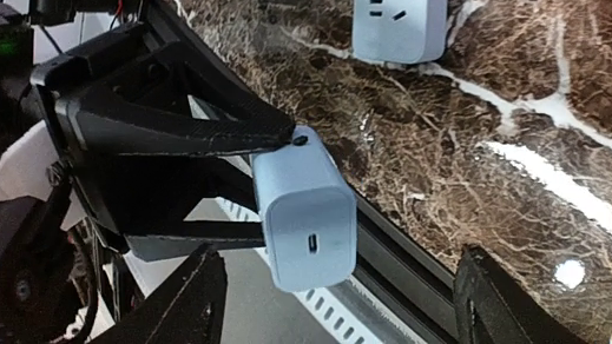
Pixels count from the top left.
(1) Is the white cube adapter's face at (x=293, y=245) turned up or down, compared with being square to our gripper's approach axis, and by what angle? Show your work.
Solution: Normal (right, down, forward): (0.15, 0.50, -0.85)
Fingers: (0.08, -0.66, 0.75)
Result: 10 deg up
